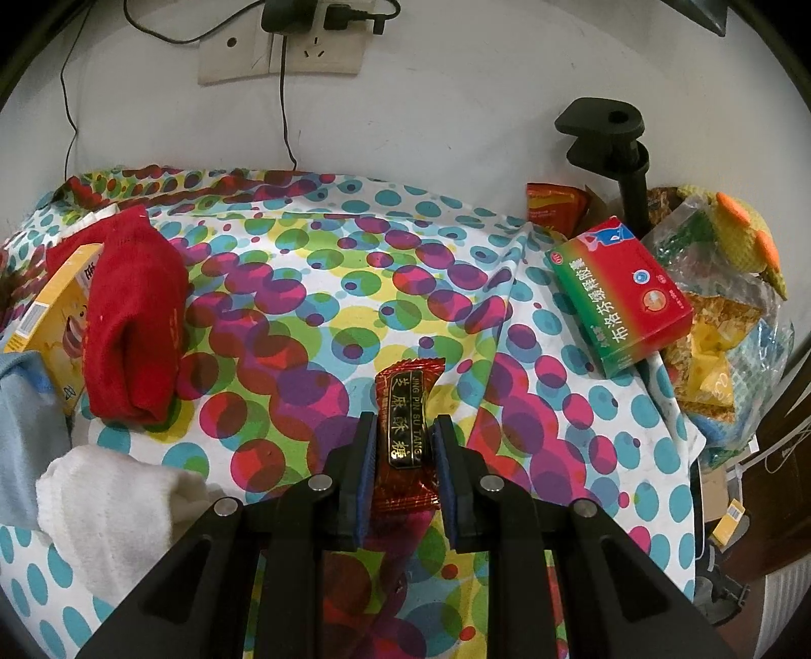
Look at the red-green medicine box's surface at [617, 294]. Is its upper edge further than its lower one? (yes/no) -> yes
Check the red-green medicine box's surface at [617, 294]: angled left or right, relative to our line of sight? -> left
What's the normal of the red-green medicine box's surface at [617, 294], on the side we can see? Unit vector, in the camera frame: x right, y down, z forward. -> [-0.62, -0.51, -0.60]
